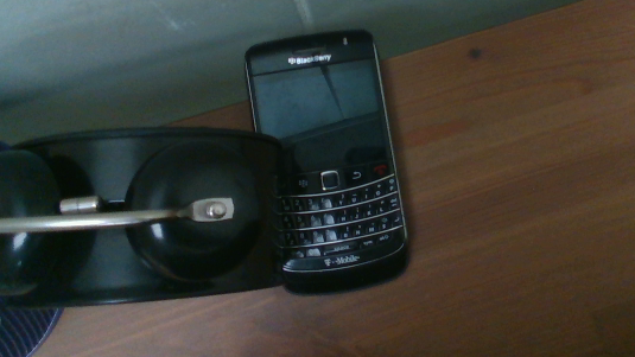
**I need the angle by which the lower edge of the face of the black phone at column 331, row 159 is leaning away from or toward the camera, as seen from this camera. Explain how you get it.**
Normal (right, down, forward): [0.00, 0.06, -1.00]
Result: 2° away from the camera

